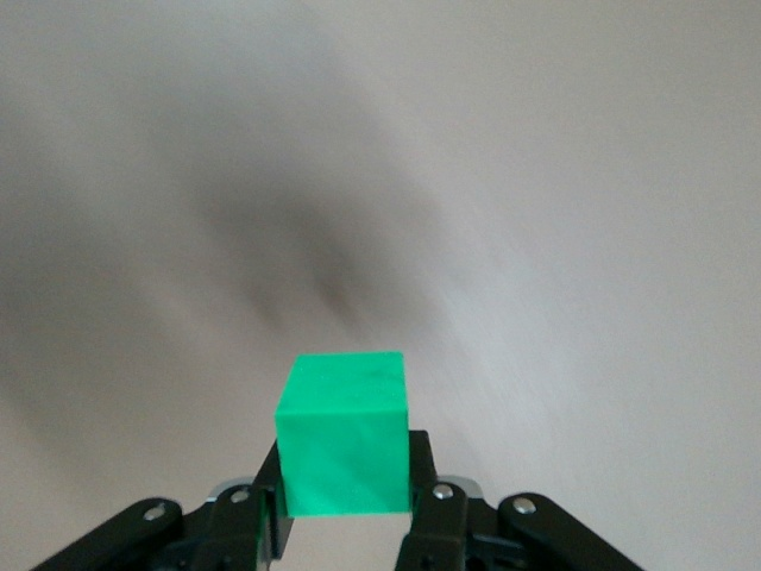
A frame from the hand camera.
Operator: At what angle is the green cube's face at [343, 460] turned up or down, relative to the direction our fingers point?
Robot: 0 deg
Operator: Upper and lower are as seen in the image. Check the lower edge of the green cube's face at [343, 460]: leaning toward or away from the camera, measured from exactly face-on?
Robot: away from the camera
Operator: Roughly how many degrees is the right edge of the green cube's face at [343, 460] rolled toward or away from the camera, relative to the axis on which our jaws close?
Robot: 0 deg
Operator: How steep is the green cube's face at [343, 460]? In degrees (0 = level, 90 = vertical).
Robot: 3 deg
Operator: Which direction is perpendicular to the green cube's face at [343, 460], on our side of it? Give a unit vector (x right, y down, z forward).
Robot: [0.01, 0.11, -0.99]
